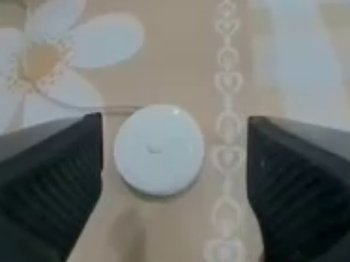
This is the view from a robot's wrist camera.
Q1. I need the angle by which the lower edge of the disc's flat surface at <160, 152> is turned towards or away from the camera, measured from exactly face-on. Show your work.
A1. Normal (right, down, forward): (-0.14, -0.34, -0.93)
Result: towards the camera by 16°

